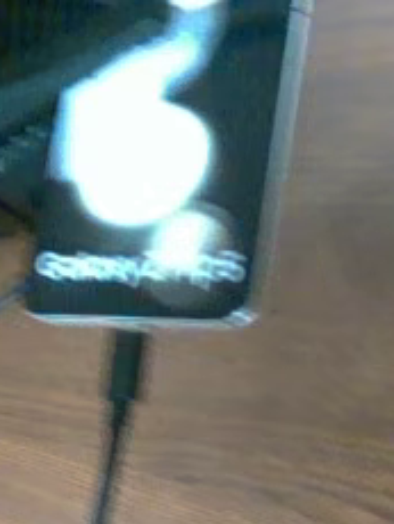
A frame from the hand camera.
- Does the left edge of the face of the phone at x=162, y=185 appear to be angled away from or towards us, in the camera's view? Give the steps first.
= Normal (right, down, forward): x=-0.42, y=-0.35, z=-0.84
Result: Away.
